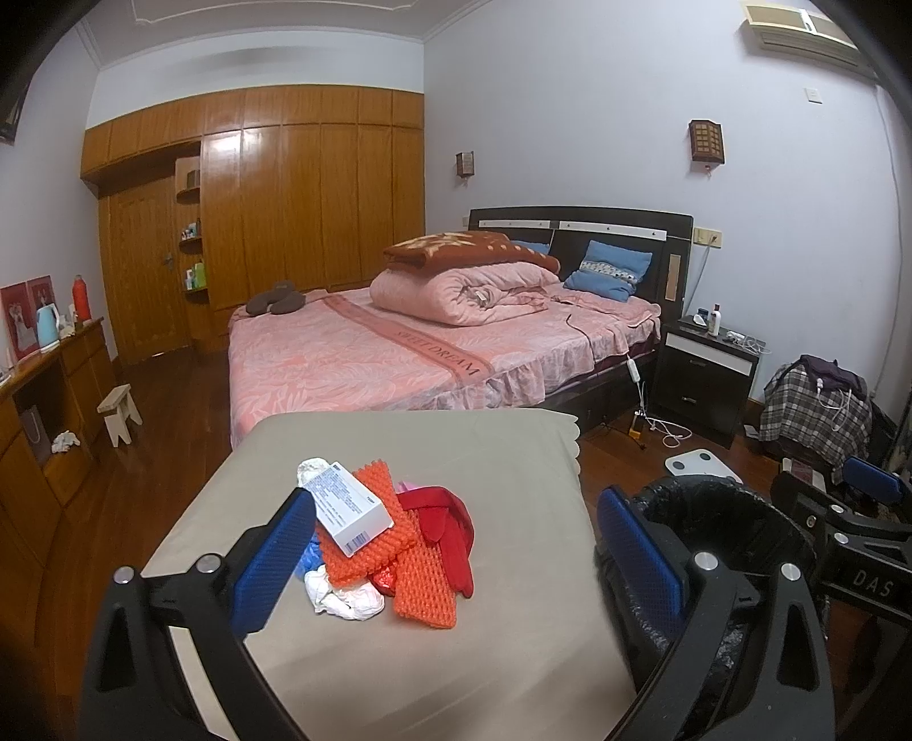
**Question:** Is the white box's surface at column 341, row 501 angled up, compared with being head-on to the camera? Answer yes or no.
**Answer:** yes

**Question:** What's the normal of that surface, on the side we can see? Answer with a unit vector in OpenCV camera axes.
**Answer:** x=-0.23, y=-0.88, z=-0.40

